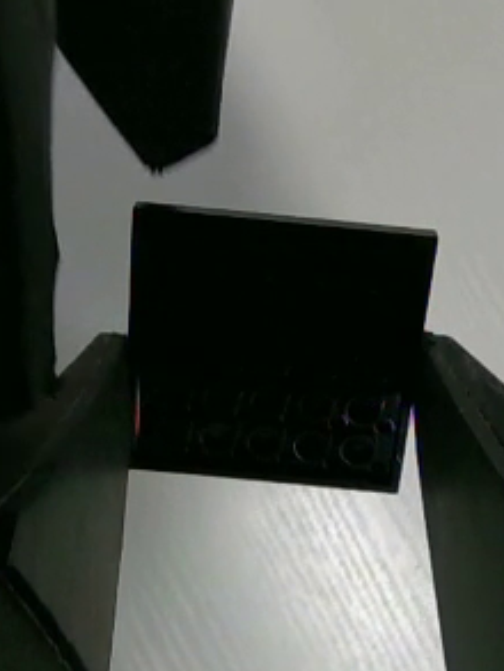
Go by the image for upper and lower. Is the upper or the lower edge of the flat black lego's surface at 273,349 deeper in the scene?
lower
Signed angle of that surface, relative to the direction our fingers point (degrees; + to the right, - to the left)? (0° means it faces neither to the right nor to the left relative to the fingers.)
-1
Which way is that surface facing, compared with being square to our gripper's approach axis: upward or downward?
up
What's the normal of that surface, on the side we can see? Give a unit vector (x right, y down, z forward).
(-0.04, 0.39, -0.92)
